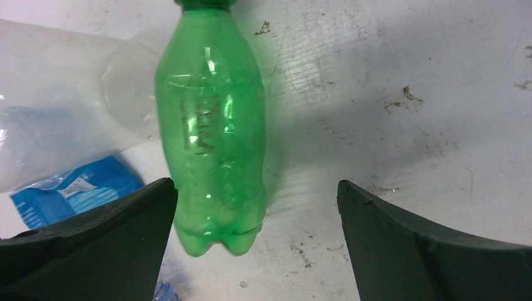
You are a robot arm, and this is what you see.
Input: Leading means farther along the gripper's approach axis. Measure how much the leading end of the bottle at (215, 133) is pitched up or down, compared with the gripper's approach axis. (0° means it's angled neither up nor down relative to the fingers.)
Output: Up by 50 degrees
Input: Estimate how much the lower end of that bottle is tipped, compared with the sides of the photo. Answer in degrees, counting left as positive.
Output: -6
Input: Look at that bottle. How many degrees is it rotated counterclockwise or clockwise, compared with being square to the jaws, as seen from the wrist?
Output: Counterclockwise by 5 degrees
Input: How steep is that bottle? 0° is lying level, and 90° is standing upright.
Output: 5 degrees
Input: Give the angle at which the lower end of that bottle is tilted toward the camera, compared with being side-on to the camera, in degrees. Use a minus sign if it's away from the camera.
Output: -7
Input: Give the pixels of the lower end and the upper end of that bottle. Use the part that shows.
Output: (228, 256) and (202, 0)
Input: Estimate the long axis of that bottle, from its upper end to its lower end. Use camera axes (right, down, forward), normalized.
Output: x=0.07, y=0.98, z=0.18
